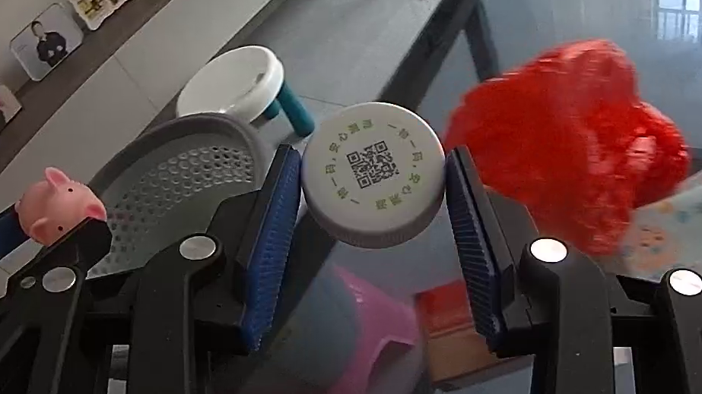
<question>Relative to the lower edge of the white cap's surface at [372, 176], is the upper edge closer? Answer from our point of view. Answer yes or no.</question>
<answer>no</answer>
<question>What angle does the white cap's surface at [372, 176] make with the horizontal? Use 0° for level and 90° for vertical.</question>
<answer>25°</answer>
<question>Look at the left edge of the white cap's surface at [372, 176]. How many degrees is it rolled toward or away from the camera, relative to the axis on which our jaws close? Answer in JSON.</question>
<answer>{"direction": "away", "degrees": 1}</answer>
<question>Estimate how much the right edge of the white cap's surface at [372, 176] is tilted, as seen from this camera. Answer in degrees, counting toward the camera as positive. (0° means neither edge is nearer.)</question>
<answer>0</answer>
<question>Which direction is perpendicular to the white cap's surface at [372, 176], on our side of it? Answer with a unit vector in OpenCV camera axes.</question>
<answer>x=-0.05, y=-0.35, z=-0.94</answer>
